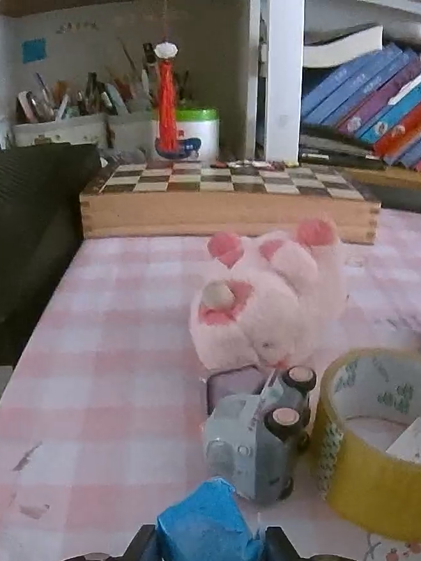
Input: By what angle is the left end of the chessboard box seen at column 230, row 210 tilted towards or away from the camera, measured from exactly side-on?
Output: Towards by 3 deg.
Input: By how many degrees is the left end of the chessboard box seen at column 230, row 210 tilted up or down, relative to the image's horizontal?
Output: Down by 1 deg.
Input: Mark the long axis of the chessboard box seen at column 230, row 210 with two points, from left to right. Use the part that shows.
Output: column 81, row 219 and column 379, row 216
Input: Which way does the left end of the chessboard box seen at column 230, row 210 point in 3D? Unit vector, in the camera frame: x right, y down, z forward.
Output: (-1.00, 0.03, 0.00)
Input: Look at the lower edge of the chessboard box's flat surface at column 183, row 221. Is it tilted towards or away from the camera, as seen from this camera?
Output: Away.
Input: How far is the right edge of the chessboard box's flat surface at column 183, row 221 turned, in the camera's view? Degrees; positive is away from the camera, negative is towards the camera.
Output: -3
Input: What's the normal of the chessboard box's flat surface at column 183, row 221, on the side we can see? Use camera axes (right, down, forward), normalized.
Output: (0.00, 0.31, -0.95)
